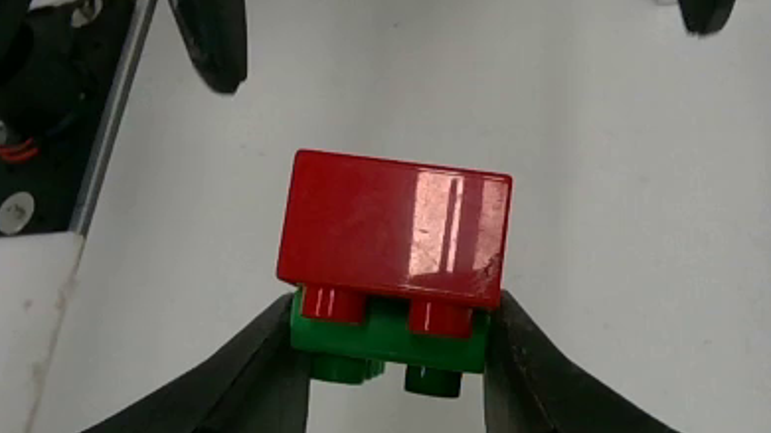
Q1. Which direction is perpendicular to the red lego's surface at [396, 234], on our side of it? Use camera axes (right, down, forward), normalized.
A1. x=-0.09, y=-0.16, z=-0.98

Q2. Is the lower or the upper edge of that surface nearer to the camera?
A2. Lower

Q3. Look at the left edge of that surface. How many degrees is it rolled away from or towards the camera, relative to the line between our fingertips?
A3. Away by 1 degree

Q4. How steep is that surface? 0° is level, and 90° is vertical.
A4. 23 degrees

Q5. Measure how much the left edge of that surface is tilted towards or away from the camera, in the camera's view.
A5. Away by 4 degrees

